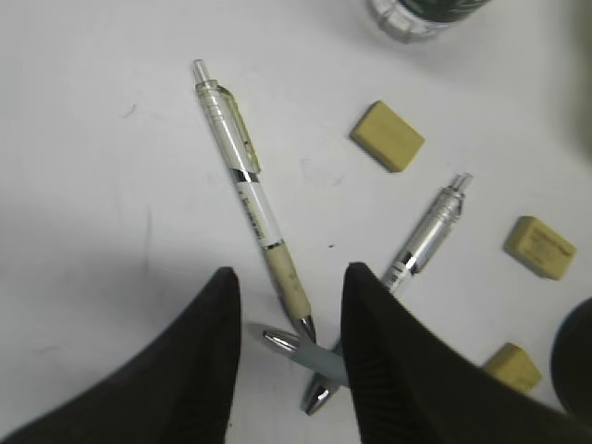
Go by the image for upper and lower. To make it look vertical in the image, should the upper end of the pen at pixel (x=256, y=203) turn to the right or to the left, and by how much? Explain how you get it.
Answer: Ends: upper (x=202, y=58); lower (x=309, y=344)
Result: turn it 20° to the right
